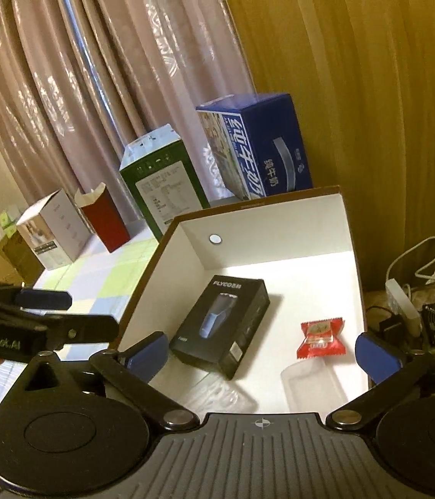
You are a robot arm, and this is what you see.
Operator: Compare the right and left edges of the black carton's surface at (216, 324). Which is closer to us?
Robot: Right
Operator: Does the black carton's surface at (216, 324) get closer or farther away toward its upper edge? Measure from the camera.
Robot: Farther away
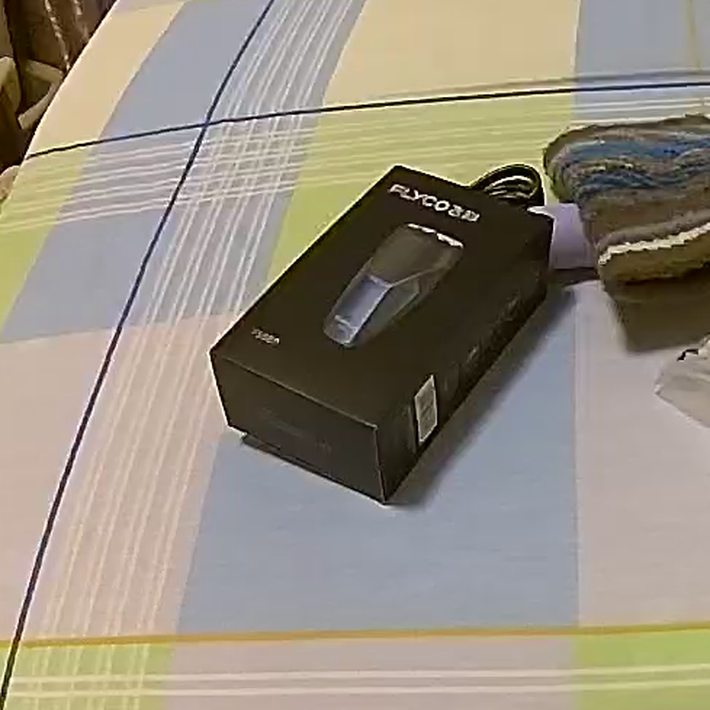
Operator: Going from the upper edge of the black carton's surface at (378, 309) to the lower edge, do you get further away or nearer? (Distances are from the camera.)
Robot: Nearer
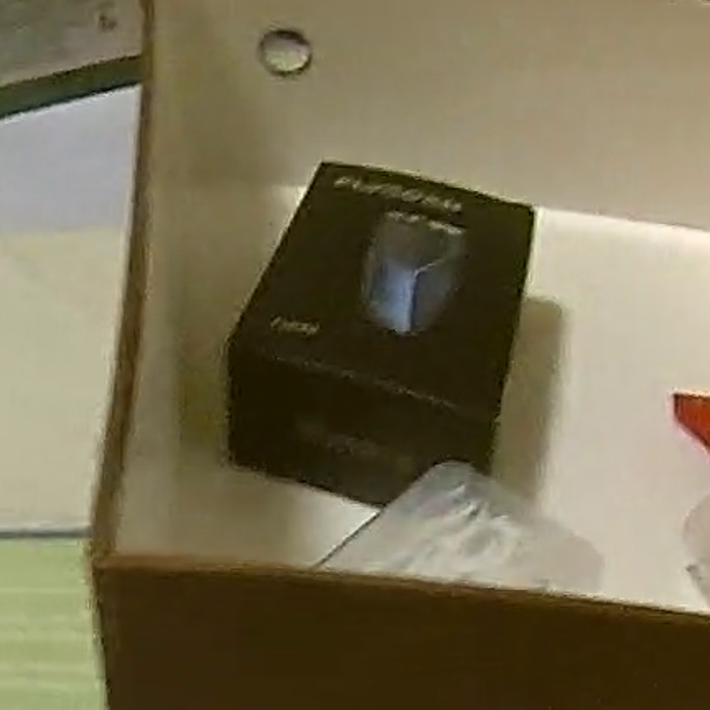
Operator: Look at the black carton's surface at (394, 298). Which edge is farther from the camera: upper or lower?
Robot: Upper
